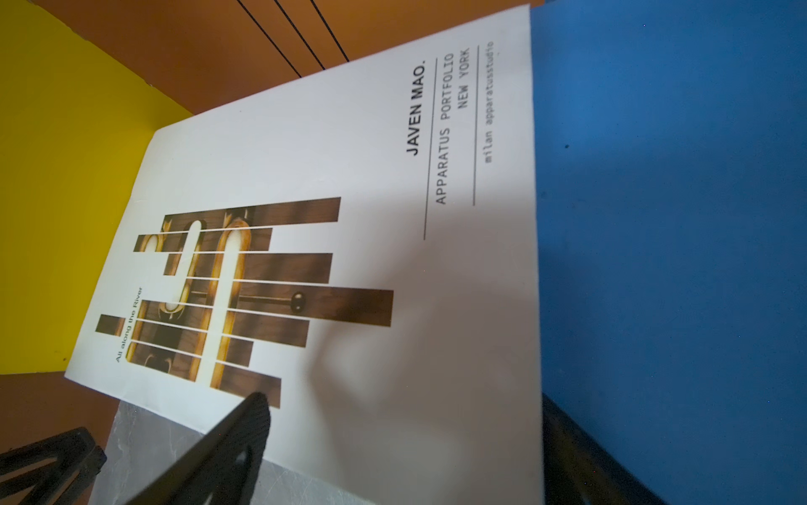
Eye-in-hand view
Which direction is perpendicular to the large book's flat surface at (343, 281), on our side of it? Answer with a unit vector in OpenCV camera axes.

(-0.38, -0.24, -0.90)

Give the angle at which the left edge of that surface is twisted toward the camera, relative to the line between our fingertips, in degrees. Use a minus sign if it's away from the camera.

-24

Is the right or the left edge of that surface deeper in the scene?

Left

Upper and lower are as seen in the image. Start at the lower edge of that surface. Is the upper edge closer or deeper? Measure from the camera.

Deeper

